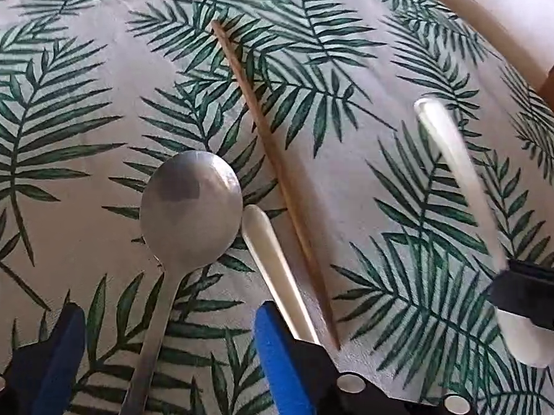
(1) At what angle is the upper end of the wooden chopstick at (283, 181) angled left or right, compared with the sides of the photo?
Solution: 20° left
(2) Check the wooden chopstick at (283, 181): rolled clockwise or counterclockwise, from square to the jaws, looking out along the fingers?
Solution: counterclockwise
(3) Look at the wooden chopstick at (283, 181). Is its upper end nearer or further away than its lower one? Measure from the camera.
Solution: further away
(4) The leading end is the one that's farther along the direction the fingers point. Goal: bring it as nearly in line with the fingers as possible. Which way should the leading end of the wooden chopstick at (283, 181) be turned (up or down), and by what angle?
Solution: turn it 49° down
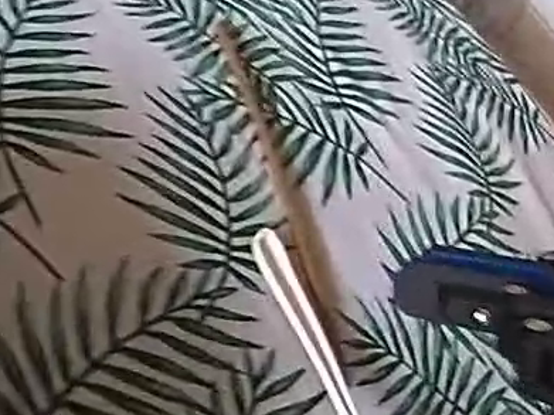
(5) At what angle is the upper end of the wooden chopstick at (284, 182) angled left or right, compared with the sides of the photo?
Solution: 21° left
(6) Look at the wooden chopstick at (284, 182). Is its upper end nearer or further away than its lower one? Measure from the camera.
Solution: further away
